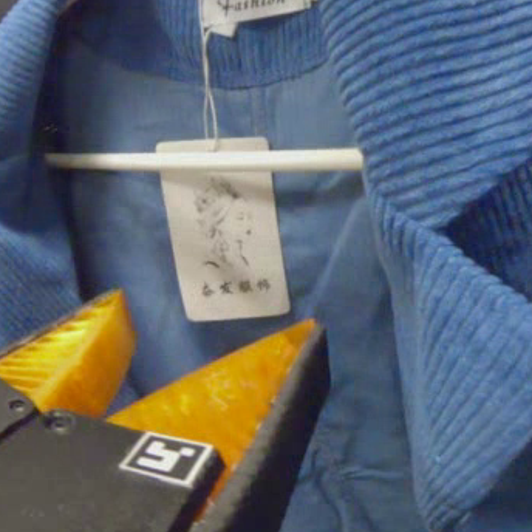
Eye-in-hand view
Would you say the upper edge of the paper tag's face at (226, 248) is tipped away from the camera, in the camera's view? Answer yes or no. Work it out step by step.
Normal (right, down, forward): (-0.08, 0.41, -0.91)
Result: No
